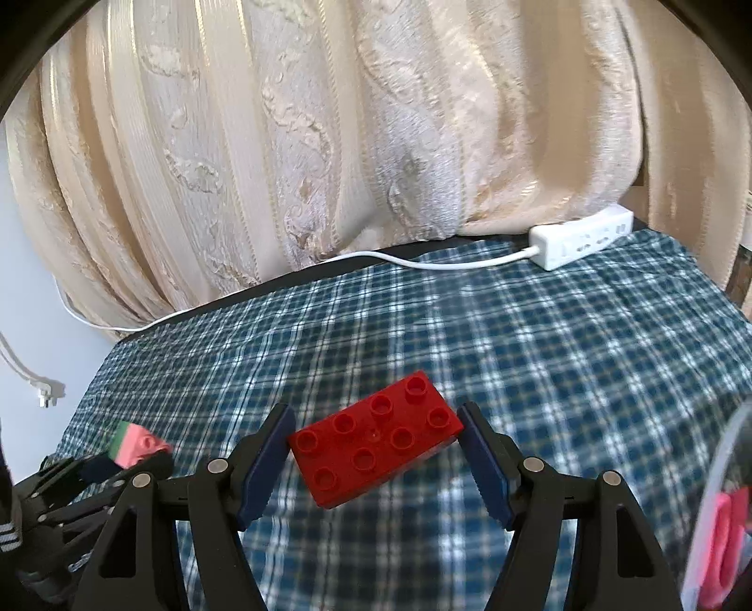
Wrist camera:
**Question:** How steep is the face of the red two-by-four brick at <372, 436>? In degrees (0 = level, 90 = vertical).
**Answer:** 20°

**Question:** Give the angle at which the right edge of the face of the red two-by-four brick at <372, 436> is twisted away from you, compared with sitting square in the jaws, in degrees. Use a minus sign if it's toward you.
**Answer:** -1

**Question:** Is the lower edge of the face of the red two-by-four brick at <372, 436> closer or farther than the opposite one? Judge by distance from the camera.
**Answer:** Closer

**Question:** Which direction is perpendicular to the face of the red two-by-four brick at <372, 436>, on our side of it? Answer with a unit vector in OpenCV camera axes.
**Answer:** x=-0.03, y=-0.64, z=-0.76

